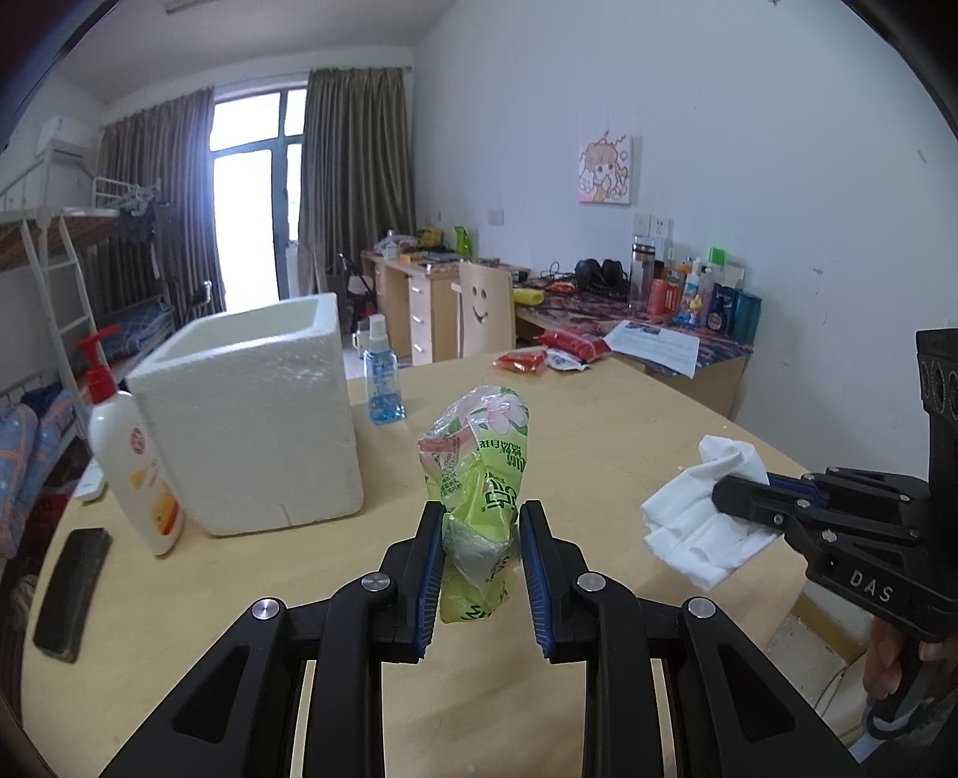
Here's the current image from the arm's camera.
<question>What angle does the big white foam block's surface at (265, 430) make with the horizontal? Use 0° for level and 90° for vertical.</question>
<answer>90 degrees.</answer>
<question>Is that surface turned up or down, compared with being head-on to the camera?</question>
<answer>Down.</answer>
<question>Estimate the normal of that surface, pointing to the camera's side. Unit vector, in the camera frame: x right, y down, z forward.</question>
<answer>x=0.37, y=0.41, z=-0.84</answer>
